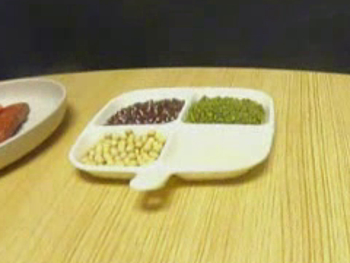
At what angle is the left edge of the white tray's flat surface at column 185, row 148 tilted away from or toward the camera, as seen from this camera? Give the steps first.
Normal (right, down, forward): [-0.08, -0.88, -0.46]
Result: away by 8°
